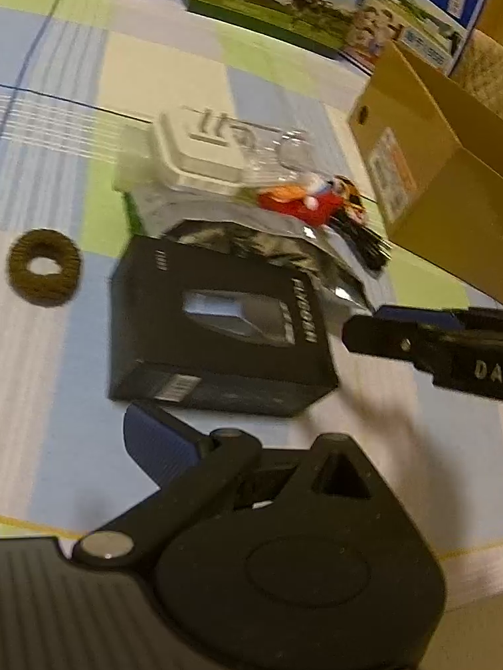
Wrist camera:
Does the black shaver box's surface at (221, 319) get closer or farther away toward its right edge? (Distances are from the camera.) Farther away
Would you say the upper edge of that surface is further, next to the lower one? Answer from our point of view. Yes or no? Yes
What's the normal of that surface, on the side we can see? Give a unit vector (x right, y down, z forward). (0.51, -0.48, -0.71)
